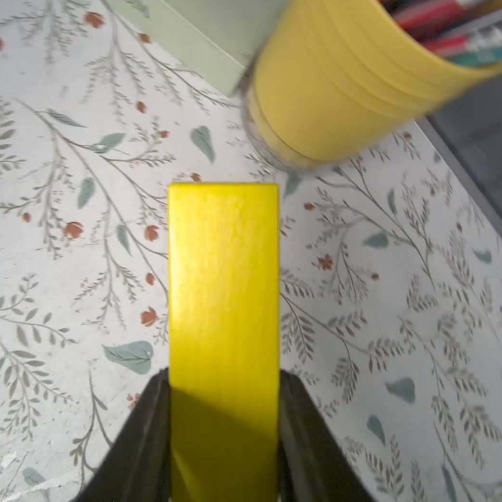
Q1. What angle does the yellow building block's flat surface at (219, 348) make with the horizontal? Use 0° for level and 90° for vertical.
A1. 21 degrees.

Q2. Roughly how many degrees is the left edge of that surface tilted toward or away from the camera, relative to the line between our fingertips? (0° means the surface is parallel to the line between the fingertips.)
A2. 1 degree toward the camera.

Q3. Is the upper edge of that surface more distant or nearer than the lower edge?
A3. Nearer.

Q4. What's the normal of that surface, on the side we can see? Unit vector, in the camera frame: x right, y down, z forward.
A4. (0.07, 0.08, -0.99)

